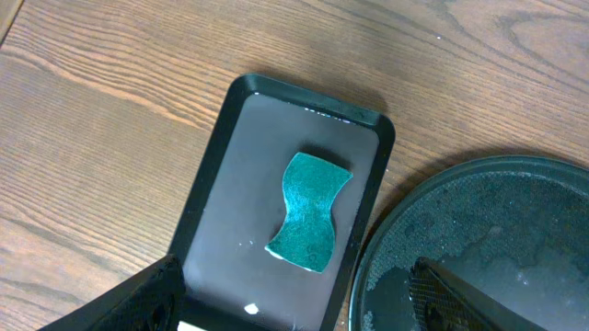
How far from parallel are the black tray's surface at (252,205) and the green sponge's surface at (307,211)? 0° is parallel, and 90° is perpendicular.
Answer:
2 degrees
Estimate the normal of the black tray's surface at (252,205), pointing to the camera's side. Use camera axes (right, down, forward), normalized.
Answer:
[-0.06, -0.12, -0.99]
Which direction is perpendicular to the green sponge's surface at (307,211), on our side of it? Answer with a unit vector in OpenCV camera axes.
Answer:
[-0.03, -0.11, -0.99]
